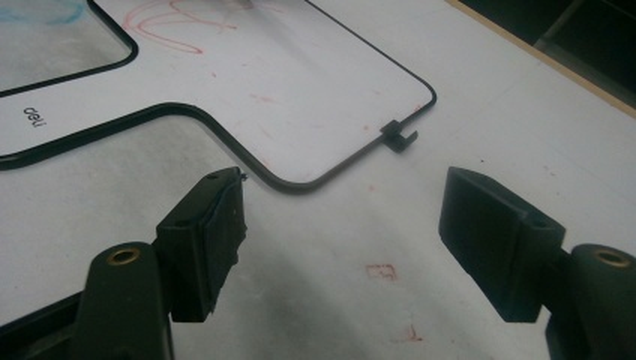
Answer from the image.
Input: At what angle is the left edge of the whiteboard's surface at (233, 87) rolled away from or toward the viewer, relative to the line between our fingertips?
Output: 14° toward.
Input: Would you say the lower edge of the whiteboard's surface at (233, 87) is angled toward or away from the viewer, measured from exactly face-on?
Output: Toward.
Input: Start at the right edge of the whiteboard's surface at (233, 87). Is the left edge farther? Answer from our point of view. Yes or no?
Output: No.
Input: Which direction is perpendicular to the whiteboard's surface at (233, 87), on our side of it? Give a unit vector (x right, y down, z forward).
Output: [0.26, -0.61, -0.75]
